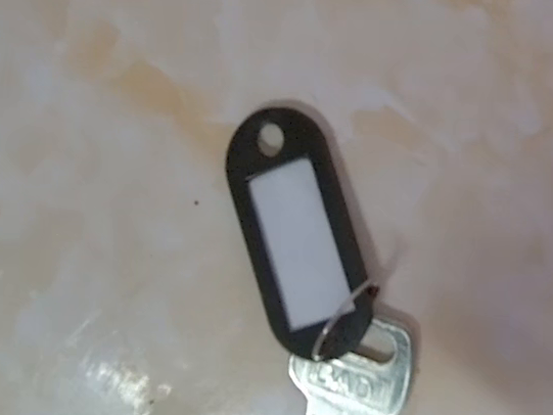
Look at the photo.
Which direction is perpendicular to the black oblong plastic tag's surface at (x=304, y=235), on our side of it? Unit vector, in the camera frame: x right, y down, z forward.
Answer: x=-0.36, y=0.05, z=-0.93
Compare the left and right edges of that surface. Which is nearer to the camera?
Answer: The right edge
